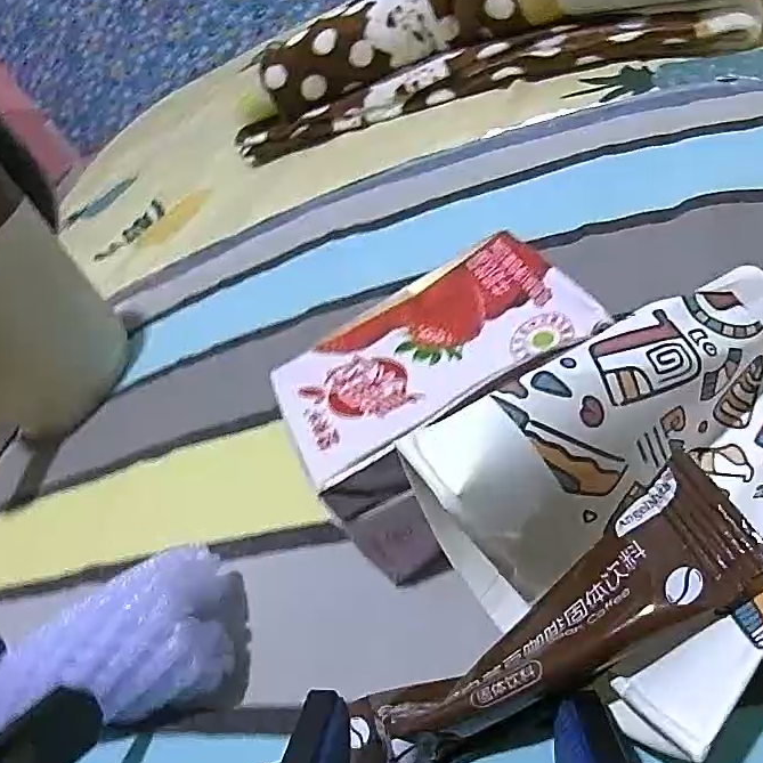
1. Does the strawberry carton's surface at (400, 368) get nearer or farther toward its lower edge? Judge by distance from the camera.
Nearer.
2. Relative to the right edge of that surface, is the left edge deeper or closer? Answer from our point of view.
Deeper.
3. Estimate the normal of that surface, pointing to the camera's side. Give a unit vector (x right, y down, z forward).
x=-0.40, y=-0.69, z=-0.60
